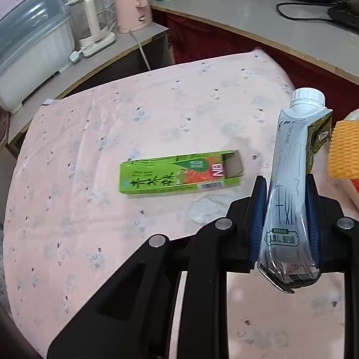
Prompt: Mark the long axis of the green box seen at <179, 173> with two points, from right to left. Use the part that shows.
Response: <242, 164> and <117, 180>

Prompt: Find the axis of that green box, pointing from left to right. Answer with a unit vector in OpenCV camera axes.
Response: x=0.96, y=-0.14, z=-0.25

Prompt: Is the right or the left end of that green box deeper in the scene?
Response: Left.

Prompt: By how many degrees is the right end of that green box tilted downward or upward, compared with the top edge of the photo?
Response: 7 degrees up.

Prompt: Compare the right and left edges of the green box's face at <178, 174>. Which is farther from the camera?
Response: Left.

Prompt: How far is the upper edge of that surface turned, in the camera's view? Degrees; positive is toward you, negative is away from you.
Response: -38

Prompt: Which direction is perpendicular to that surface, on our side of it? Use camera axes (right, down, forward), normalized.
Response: x=-0.30, y=-0.57, z=-0.77

